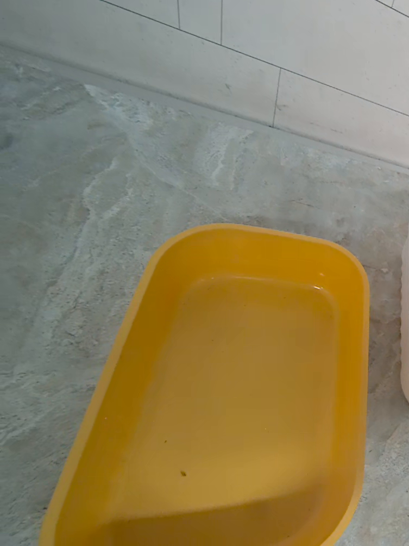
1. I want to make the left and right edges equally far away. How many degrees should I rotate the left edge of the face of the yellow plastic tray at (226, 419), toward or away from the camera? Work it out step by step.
Normal (right, down, forward): (-0.02, -0.49, -0.87)
Result: 0 degrees
